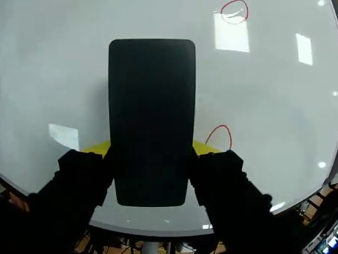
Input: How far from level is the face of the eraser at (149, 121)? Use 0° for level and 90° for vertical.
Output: 6 deg
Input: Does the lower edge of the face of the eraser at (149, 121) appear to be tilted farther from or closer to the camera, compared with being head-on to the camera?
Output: farther
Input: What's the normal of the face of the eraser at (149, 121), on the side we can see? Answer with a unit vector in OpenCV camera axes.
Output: [0.11, 0.33, -0.94]
